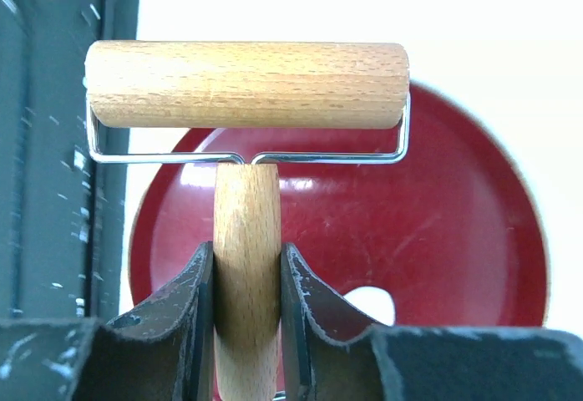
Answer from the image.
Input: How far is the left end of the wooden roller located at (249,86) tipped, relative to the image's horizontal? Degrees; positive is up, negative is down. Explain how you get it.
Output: Ends: left (87,87); right (408,85)
Result: 0
